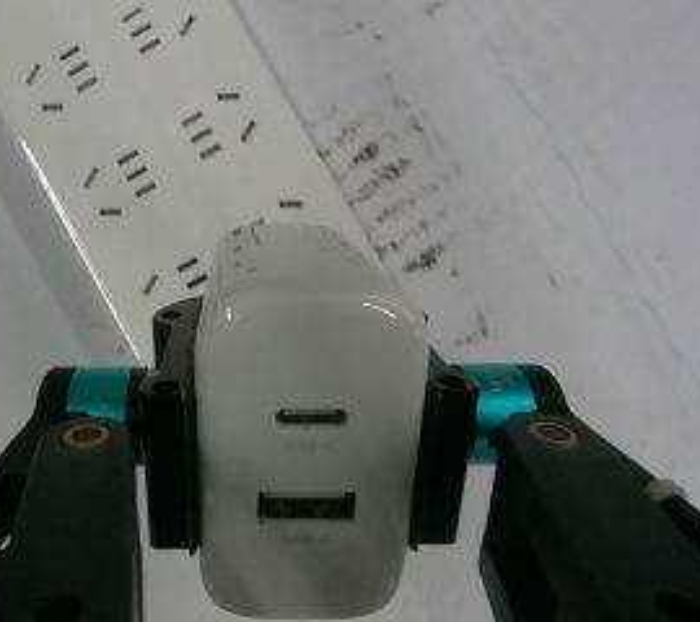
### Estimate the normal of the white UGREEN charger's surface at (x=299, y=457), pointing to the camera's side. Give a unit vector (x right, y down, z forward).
[0.19, 0.27, -0.94]

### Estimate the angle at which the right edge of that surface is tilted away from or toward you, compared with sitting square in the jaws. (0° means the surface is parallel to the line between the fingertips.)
Toward by 1°.

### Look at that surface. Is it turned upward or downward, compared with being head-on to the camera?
Down.

